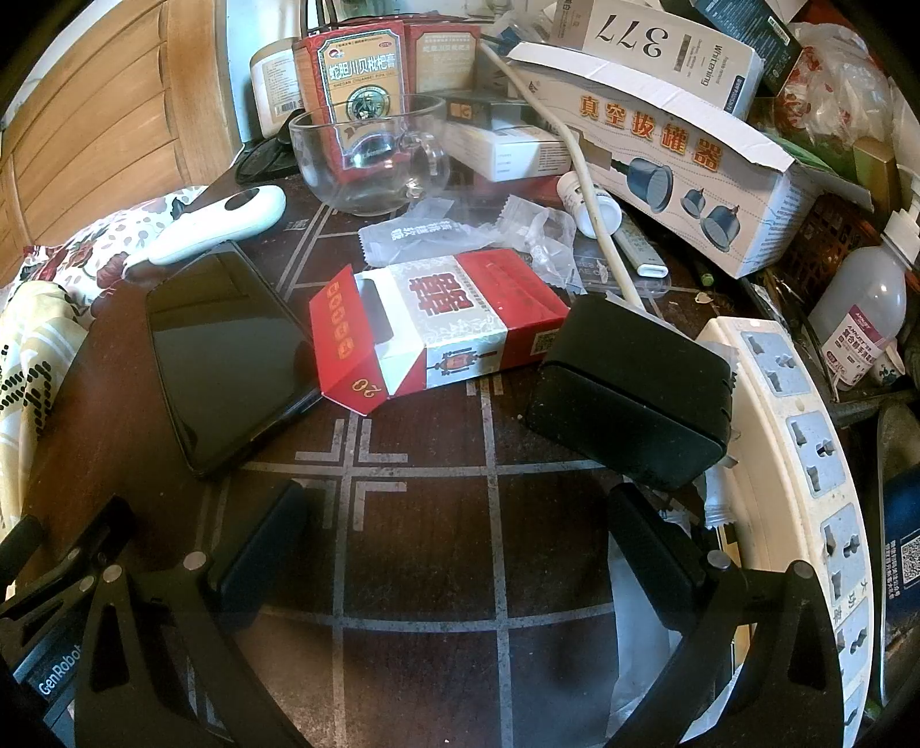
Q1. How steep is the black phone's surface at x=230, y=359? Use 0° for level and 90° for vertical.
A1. 2°

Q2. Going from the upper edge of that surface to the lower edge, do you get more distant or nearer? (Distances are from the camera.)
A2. Nearer

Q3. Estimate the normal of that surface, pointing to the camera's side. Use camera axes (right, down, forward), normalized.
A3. (0.03, -0.57, -0.82)

